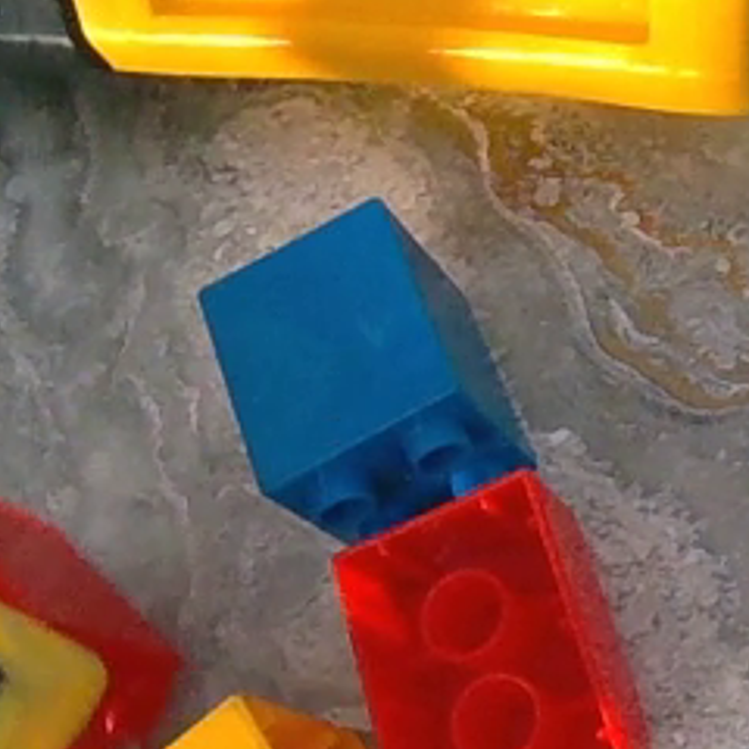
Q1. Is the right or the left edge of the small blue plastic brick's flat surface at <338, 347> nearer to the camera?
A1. Right.

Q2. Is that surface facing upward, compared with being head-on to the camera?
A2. Yep.

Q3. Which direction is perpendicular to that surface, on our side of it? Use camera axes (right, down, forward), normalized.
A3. x=-0.46, y=-0.42, z=-0.78

